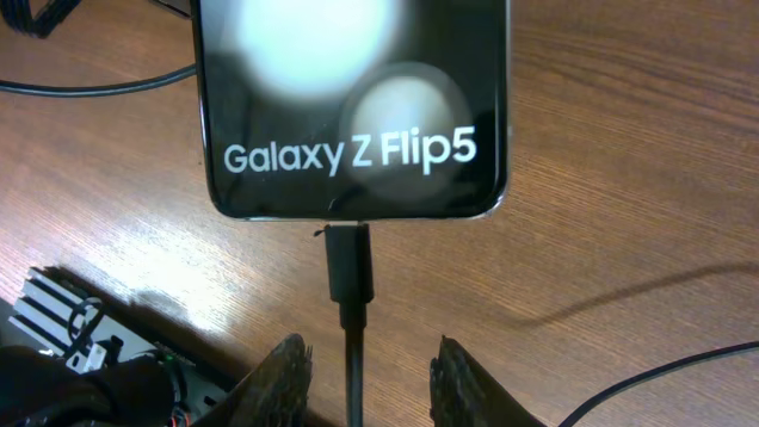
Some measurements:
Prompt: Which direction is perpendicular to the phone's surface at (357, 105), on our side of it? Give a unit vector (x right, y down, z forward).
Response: x=-0.24, y=0.16, z=-0.96

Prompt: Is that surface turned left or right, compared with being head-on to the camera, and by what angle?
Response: 17 deg left

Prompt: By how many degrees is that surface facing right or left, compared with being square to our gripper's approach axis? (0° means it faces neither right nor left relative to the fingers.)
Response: 15 deg left

